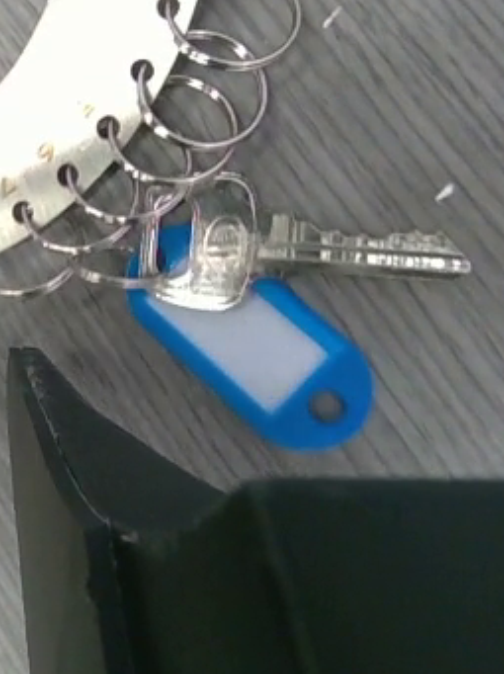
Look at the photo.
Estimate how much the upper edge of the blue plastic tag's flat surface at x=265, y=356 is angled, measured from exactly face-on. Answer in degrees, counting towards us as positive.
8
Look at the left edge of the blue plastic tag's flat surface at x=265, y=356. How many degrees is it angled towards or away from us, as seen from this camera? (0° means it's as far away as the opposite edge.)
Away from us by 5°.
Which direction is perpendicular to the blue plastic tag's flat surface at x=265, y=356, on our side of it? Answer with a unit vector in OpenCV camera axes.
[-0.11, 0.11, -0.99]
